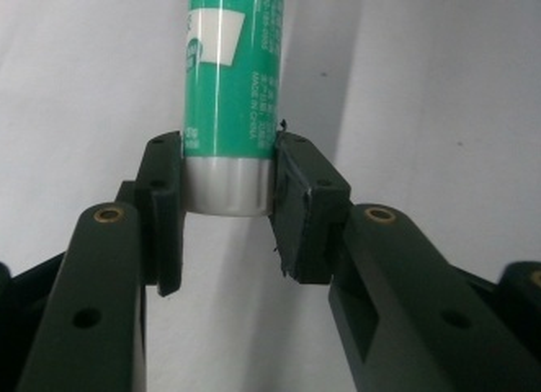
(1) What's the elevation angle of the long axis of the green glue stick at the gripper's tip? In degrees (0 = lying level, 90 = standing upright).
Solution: 22°
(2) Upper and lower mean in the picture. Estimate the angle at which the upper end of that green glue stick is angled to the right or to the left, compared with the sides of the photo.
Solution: right by 4°
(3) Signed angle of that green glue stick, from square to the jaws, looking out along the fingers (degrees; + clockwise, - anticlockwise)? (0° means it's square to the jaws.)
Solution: 4
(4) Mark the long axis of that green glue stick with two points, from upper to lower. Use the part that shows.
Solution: column 239, row 0 and column 223, row 215
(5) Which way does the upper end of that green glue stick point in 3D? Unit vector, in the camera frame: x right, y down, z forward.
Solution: x=0.09, y=-0.99, z=-0.10
